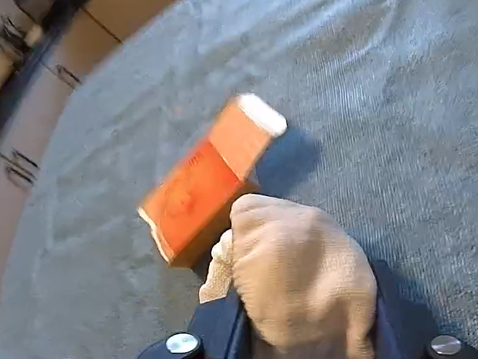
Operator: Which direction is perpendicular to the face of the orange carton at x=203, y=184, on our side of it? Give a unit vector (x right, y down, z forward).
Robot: [-0.62, -0.44, -0.65]
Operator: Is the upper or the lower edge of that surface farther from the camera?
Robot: Upper.
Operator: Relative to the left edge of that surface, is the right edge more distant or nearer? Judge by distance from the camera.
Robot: Nearer.
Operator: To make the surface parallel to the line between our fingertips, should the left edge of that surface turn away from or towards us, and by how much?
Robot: Turn it 30° towards us.
